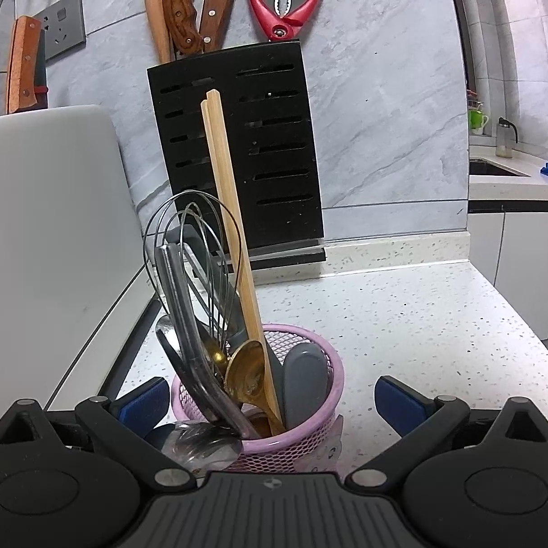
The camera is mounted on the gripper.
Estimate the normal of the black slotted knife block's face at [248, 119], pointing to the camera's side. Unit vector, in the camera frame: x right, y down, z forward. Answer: [-0.01, 0.45, -0.89]
